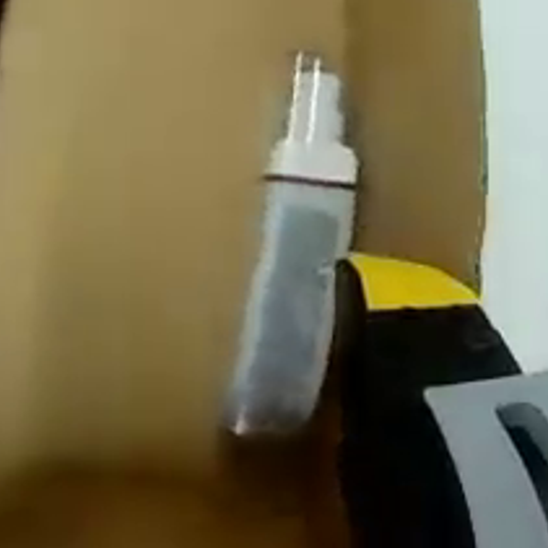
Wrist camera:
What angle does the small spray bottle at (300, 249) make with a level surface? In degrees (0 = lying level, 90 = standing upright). 2 degrees.
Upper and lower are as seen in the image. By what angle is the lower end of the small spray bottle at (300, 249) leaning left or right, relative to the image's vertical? 9 degrees left.
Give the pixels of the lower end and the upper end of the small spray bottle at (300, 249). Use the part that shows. (264, 438) and (321, 56)
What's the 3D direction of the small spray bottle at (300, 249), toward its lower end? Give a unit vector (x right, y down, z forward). (-0.14, 0.99, 0.02)
